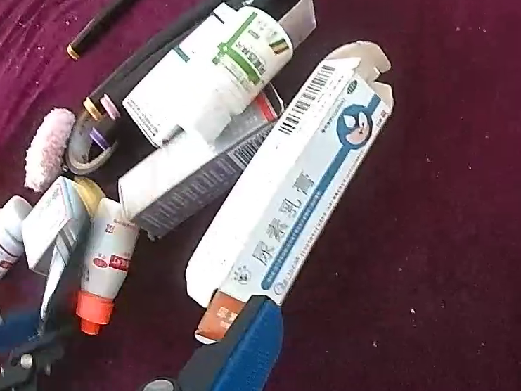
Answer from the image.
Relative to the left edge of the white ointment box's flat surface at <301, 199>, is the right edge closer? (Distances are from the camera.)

No.

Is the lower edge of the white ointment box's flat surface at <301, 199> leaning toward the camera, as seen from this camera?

No.

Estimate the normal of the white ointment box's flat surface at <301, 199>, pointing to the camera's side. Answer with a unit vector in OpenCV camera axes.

(0.37, 0.17, -0.91)

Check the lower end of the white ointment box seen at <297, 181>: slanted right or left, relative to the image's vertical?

Left.

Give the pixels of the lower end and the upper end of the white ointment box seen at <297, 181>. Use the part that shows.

<220, 317> and <382, 49>

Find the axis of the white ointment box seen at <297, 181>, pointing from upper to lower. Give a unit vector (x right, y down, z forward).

(-0.52, 0.85, -0.06)

